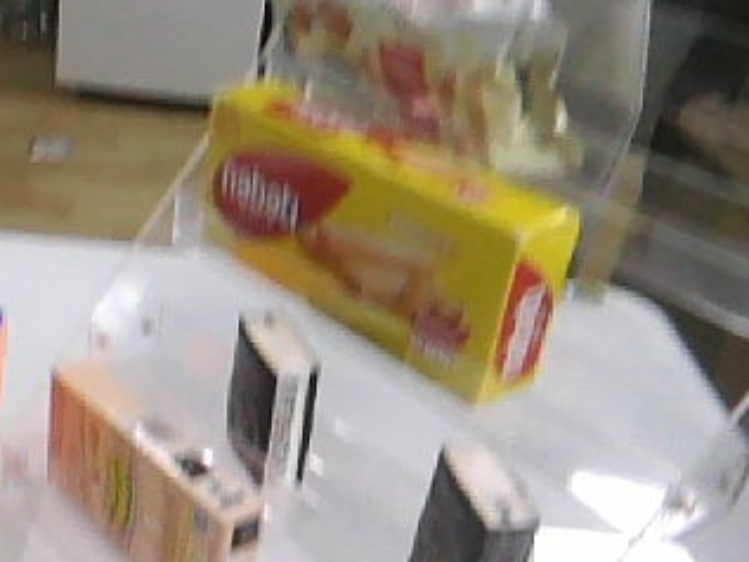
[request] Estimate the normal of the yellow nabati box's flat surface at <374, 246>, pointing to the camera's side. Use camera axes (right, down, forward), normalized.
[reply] [-0.69, 0.24, -0.69]
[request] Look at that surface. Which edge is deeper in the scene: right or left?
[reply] The left edge
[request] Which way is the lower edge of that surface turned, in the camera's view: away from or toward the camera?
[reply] Away from the camera
